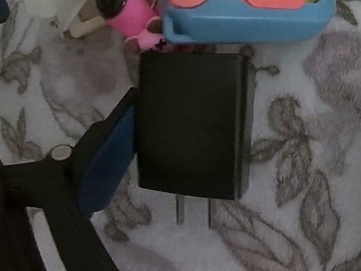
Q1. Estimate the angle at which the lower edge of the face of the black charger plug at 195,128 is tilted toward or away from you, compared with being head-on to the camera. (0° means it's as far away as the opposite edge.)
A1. 7 degrees away

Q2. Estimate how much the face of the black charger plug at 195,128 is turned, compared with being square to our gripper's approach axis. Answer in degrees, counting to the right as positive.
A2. -3

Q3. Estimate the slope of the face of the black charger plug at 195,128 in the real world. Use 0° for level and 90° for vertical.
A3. 10 degrees

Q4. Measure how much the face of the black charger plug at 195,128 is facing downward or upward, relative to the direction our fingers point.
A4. 32 degrees up

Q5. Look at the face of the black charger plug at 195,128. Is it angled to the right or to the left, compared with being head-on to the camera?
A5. left

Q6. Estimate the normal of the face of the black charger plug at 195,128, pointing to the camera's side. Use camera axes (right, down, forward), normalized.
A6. [-0.32, 0.14, -0.94]

